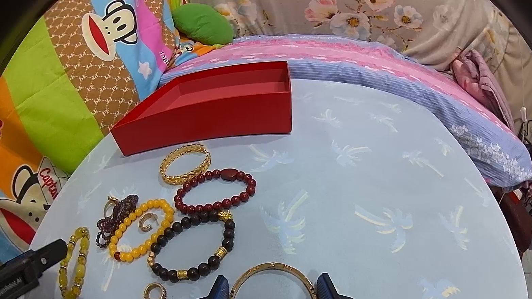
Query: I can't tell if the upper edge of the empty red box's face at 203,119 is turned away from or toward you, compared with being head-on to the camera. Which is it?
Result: Toward
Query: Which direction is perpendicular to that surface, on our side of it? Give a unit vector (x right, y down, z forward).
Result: (-0.05, 0.58, -0.81)
